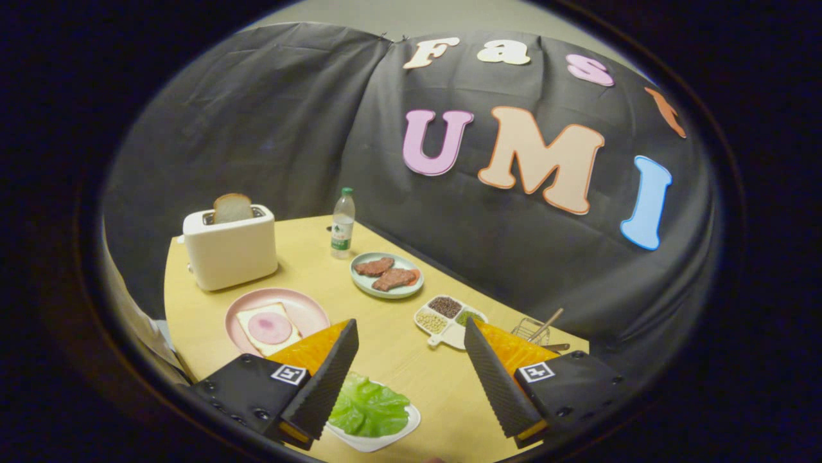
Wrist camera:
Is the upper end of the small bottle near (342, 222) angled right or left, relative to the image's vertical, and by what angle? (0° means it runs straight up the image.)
Right by 6 degrees
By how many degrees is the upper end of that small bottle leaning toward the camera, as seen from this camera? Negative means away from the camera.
13
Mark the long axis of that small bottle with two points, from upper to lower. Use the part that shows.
(347, 187) and (340, 258)
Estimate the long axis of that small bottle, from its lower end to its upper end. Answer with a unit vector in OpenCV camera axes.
[0.16, -0.96, -0.22]
